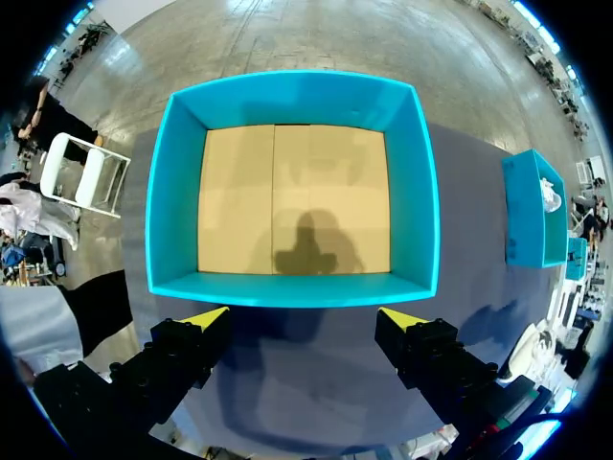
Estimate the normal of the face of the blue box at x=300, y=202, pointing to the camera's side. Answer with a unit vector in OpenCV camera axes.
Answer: (0.01, -0.03, -1.00)
